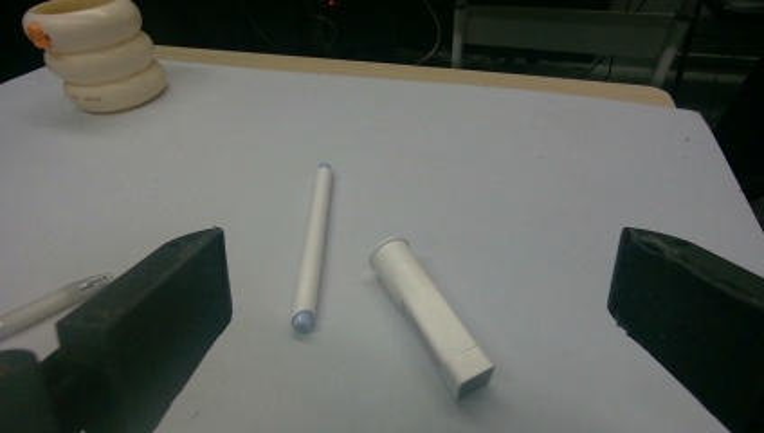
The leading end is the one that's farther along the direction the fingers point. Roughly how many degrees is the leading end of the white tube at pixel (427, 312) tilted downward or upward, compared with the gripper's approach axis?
up by 24°
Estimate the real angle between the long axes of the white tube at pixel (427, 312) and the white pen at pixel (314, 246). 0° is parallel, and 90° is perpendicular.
25°
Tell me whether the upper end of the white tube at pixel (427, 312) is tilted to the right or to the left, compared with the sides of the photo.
left
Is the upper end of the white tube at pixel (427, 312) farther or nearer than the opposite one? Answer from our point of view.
farther
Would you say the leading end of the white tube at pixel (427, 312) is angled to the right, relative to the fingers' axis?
no
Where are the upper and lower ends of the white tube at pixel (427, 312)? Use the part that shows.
(381, 243) and (478, 389)
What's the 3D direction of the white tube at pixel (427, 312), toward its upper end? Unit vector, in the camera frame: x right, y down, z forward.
[-0.43, -0.60, 0.68]
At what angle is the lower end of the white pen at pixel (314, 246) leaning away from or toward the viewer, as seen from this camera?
toward by 46°
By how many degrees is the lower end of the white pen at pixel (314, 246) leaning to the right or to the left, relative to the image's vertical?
left by 9°
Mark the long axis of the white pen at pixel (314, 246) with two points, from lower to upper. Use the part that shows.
(301, 332) and (327, 163)
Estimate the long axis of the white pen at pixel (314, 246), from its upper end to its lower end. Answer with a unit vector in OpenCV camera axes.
[0.01, 0.67, -0.74]
